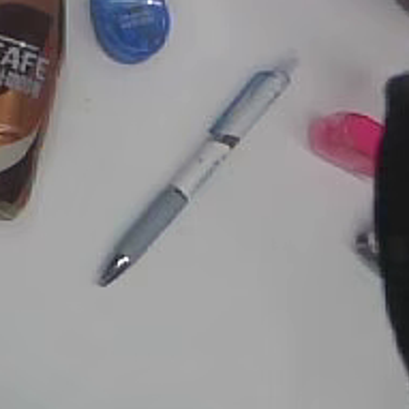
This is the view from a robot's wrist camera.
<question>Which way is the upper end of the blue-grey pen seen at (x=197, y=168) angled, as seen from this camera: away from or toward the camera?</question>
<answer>Away from the camera</answer>
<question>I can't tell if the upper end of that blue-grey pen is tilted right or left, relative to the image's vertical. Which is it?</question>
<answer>Right</answer>
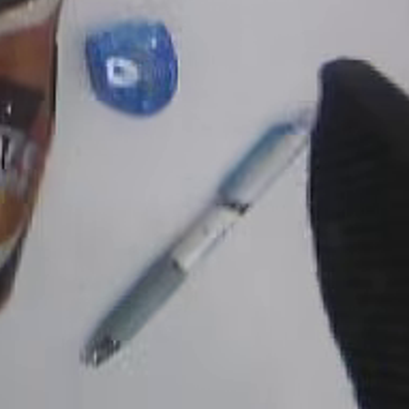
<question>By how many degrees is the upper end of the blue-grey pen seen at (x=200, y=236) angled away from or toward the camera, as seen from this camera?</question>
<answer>Away from the camera by 7°</answer>
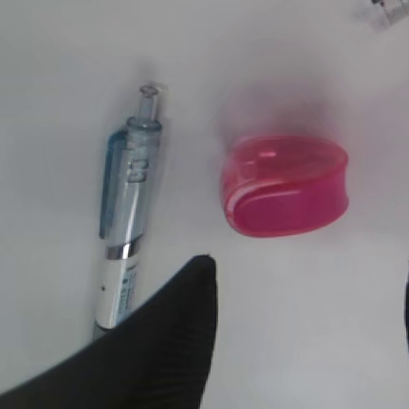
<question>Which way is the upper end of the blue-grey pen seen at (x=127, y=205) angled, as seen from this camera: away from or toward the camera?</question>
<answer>Toward the camera</answer>
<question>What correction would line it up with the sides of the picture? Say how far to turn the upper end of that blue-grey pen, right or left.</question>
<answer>Turn it left by 7°</answer>
